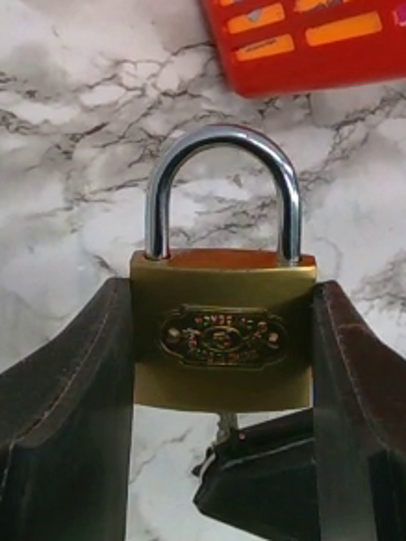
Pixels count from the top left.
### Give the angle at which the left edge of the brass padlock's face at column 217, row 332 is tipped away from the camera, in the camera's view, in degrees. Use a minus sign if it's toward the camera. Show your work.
Normal (right, down, forward): x=-0.07, y=0.40, z=-0.91
Result: 3

